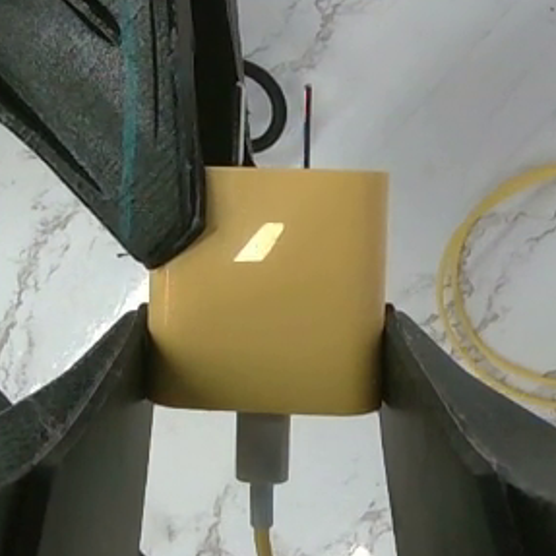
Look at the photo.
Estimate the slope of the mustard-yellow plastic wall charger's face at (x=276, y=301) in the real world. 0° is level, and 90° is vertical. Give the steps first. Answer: Normal (right, down, forward): x=0.00, y=0.16, z=-0.99
Up: x=-0.18, y=-0.07, z=-0.98
Result: 17 degrees
